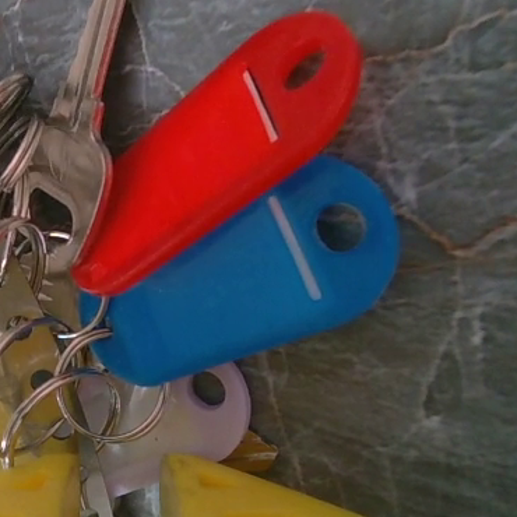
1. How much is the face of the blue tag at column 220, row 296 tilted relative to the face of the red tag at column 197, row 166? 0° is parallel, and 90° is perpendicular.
17°.
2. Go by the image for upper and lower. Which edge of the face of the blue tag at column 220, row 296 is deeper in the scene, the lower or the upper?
Lower.
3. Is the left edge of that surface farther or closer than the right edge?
Farther.
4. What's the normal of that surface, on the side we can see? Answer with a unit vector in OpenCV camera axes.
x=-0.27, y=0.21, z=-0.94
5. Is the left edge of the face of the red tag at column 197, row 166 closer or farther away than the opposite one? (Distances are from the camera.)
Farther away.
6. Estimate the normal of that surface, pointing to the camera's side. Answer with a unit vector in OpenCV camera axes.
x=-0.41, y=-0.05, z=-0.91
